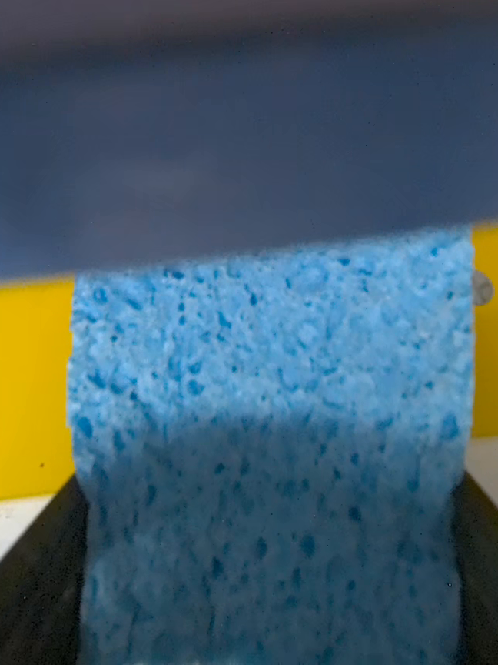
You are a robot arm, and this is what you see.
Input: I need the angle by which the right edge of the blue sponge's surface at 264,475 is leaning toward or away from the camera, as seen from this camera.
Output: 0°
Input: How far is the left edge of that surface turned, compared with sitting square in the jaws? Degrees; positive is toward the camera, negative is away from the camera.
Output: 0
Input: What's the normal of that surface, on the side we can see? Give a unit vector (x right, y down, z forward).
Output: (-0.03, -0.15, -0.99)
